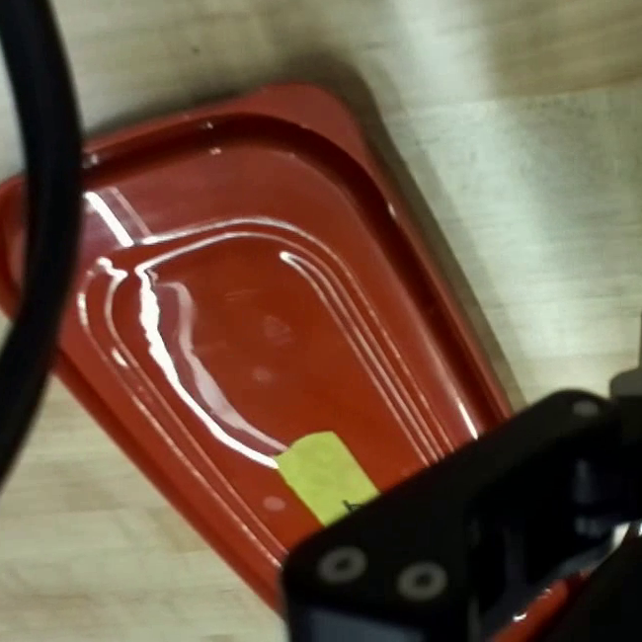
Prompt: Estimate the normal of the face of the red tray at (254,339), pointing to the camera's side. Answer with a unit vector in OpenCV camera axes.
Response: (-0.23, 0.57, -0.79)

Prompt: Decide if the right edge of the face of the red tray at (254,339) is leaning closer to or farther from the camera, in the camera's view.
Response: closer

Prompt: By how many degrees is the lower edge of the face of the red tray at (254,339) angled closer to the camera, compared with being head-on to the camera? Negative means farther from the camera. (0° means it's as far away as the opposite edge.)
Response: -38

